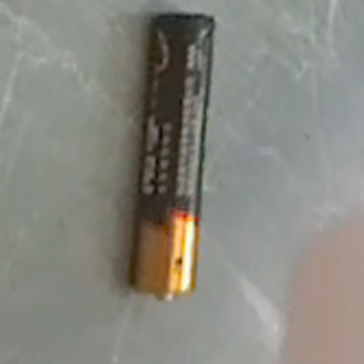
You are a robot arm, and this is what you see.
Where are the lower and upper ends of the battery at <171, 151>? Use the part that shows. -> <159, 297> and <183, 13>
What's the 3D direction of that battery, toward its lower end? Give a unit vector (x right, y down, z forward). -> (-0.07, 1.00, -0.01)
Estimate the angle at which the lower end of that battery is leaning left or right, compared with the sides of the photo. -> left by 5°
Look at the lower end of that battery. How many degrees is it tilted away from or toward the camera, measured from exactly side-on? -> toward the camera by 2°
